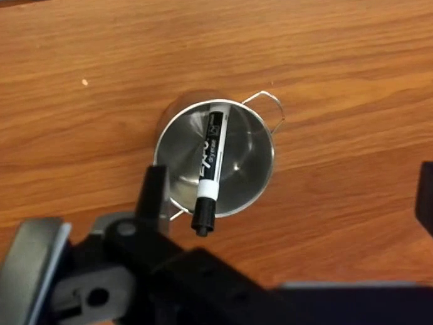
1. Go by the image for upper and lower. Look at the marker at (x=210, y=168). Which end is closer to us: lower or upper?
lower
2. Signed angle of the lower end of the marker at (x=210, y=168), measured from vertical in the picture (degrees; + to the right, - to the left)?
-8
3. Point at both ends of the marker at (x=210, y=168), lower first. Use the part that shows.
(x=201, y=236) and (x=219, y=102)
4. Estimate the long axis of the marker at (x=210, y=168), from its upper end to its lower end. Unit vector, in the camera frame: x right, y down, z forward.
(-0.12, 0.94, -0.32)
